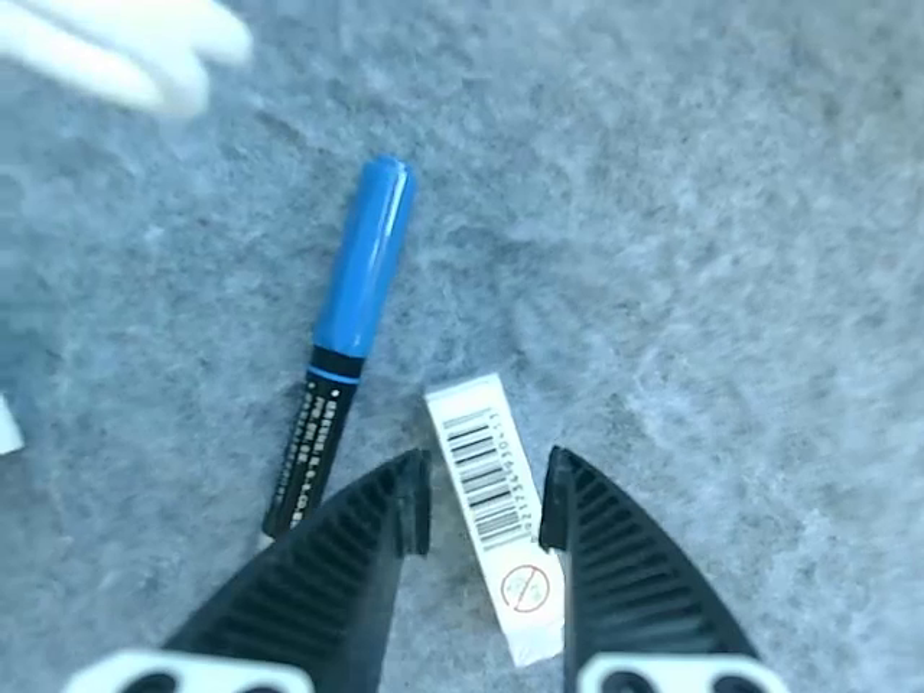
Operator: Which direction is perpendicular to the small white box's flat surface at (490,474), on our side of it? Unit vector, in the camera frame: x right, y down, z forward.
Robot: (0.06, 0.02, -1.00)
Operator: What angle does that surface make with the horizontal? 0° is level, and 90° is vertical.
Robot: 4°
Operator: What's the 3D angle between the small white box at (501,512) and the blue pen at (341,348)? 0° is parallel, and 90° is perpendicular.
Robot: 33°
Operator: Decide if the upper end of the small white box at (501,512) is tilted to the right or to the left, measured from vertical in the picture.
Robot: Left
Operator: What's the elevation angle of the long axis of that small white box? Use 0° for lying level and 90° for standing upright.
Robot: 1°
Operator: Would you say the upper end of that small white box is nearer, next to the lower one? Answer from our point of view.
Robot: Yep
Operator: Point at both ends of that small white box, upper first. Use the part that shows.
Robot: (461,381) and (544,659)
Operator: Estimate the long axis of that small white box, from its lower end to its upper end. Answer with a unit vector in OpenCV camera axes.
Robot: (-0.28, -0.96, -0.08)
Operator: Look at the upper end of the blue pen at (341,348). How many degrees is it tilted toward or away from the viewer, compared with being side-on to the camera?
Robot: Toward by 9°
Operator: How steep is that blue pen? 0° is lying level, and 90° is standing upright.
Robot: 1°
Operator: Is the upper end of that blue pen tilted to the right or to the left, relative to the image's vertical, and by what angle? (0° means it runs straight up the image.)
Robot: Right by 16°
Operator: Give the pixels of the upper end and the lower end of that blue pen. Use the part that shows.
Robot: (394,158) and (285,546)
